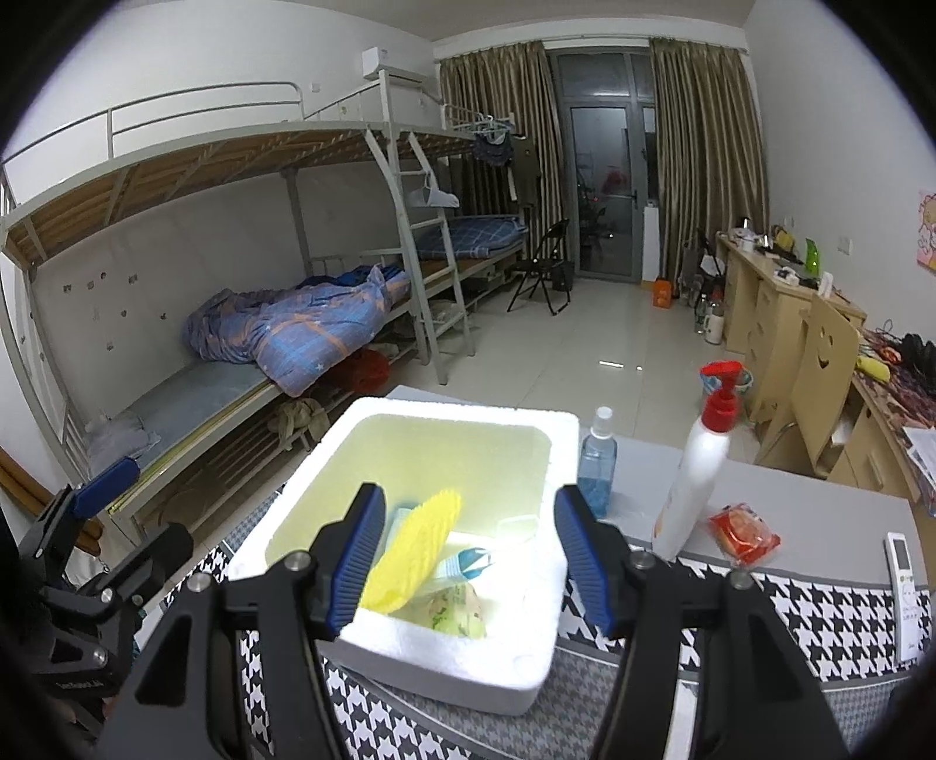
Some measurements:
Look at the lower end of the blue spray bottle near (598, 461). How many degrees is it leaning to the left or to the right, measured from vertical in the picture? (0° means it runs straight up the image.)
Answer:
To the left by 4 deg
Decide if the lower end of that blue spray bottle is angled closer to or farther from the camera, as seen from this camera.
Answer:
Farther from the camera
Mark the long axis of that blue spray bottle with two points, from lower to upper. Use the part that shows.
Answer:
(593, 517) and (601, 405)
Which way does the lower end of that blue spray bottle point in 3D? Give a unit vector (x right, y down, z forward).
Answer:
x=0.15, y=0.90, z=0.41
